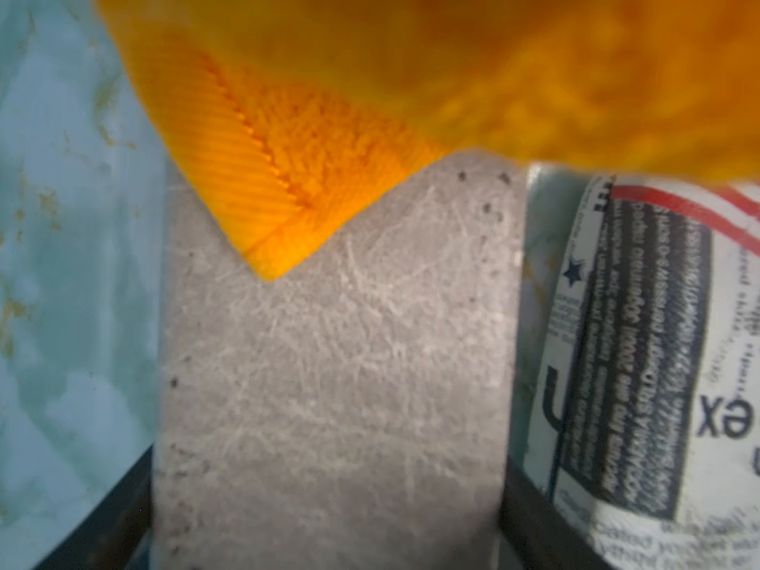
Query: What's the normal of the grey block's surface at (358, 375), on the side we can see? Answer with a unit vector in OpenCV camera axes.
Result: [0.17, 0.25, -0.95]
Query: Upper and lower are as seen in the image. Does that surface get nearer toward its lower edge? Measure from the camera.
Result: No.
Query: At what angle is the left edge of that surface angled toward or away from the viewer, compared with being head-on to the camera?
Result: Toward the viewer by 7°.
